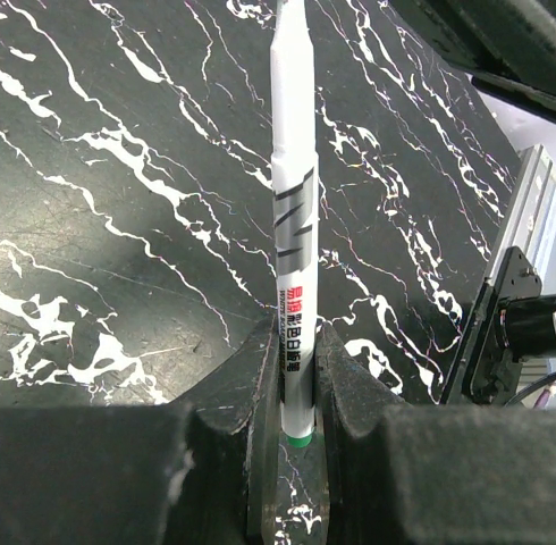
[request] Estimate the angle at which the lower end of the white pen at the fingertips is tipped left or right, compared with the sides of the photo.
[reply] Right by 1 deg.
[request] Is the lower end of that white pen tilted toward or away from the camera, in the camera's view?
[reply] Away.
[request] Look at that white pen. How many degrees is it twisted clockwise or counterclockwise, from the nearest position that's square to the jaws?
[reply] 0 deg.
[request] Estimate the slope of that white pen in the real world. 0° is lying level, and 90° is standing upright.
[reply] 36 deg.
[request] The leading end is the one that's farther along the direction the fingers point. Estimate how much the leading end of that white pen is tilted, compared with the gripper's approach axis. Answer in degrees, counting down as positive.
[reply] -74
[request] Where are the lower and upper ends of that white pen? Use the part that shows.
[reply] (299, 446) and (291, 0)
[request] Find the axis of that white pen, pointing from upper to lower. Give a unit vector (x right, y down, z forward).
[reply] [0.04, 0.83, 0.56]
